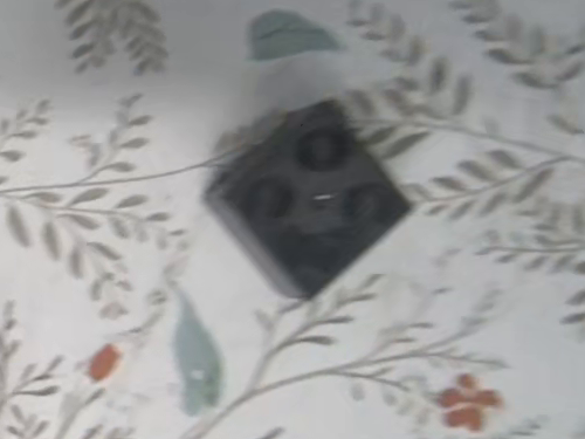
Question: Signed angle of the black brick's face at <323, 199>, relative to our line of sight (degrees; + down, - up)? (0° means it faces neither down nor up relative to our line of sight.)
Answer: -2

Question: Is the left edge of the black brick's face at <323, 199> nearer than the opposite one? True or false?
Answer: True

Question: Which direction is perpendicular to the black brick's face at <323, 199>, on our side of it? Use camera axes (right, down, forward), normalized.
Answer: (0.34, -0.02, -0.94)

